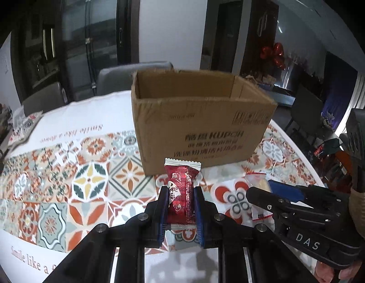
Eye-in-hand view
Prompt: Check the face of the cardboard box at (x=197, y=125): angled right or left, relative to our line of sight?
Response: right

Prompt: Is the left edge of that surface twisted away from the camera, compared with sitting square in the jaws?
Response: no

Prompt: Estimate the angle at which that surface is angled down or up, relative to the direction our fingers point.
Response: down by 35 deg

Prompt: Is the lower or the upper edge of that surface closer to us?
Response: the upper edge

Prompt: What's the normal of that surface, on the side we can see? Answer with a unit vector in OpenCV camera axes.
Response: (0.23, 0.69, -0.69)

